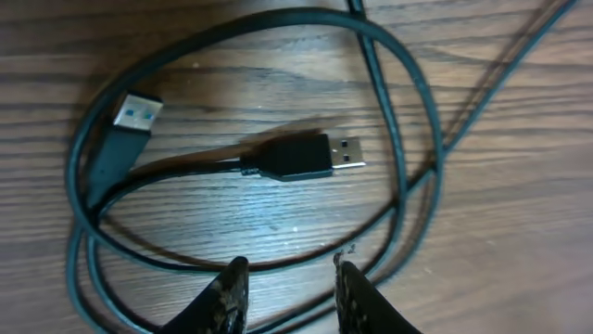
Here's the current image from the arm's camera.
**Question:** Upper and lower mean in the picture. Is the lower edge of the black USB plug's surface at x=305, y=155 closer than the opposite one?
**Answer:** Yes

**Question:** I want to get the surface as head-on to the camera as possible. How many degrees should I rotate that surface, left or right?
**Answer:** Turn it right by 3°

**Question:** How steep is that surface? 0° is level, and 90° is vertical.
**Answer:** 52°

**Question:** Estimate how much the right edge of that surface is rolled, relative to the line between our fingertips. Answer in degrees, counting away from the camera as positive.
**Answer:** -4

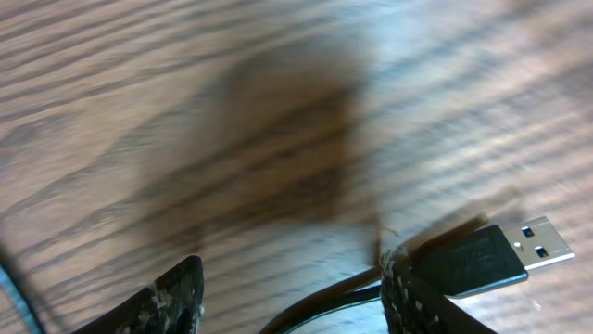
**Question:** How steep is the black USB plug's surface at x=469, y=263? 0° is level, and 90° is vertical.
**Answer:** 37°

